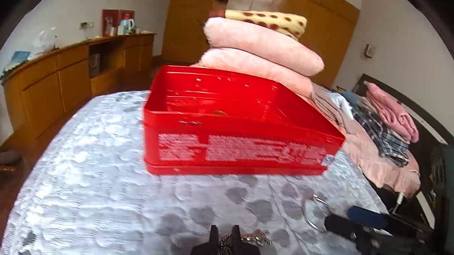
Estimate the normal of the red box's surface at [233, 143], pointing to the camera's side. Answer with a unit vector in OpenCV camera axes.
[0.23, 0.49, -0.84]
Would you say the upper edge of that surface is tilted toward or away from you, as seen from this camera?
Toward me
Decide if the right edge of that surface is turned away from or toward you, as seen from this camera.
Away from me
